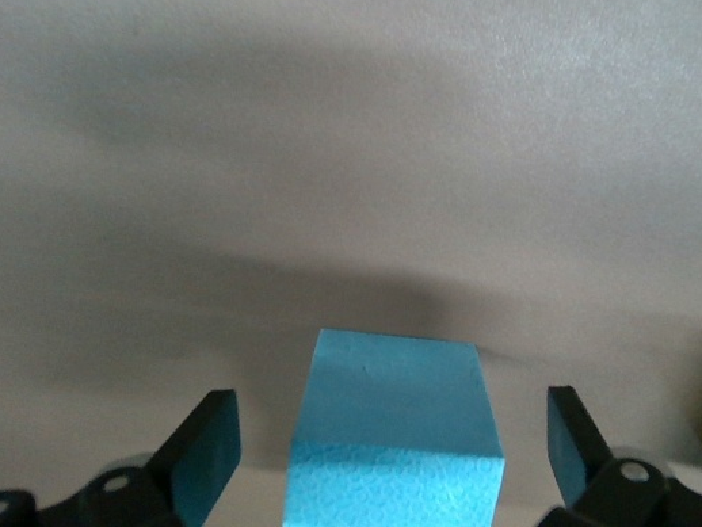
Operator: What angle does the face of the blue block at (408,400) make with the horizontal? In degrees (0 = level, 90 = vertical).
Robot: 88 degrees.
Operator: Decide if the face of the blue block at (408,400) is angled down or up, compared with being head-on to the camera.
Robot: Up.
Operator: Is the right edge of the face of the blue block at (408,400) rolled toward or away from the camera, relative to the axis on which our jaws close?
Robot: Away.
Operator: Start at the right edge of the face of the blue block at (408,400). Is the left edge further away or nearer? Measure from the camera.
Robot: Nearer.
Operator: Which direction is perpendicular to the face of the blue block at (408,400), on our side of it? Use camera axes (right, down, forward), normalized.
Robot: (0.11, -0.94, -0.34)
